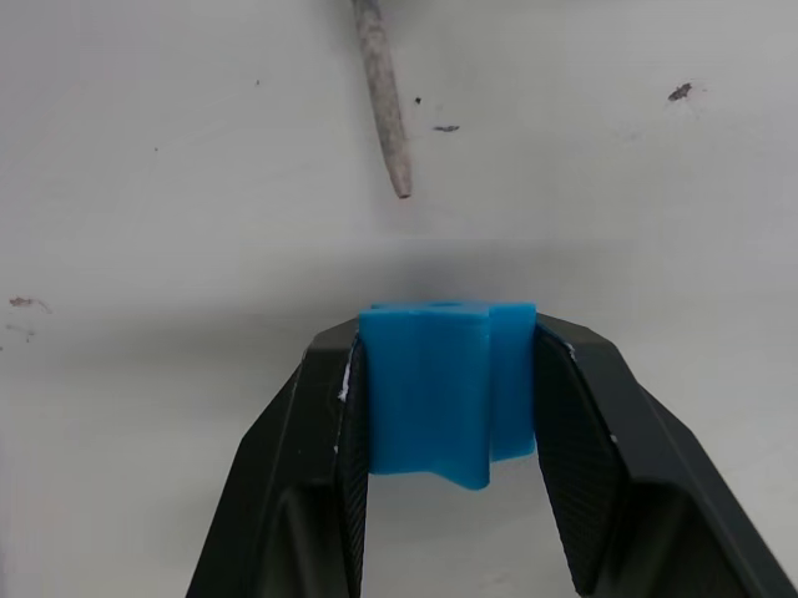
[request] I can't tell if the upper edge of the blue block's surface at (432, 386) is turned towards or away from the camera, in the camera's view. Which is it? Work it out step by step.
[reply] Normal (right, down, forward): [-0.24, 0.10, -0.96]
Result: towards
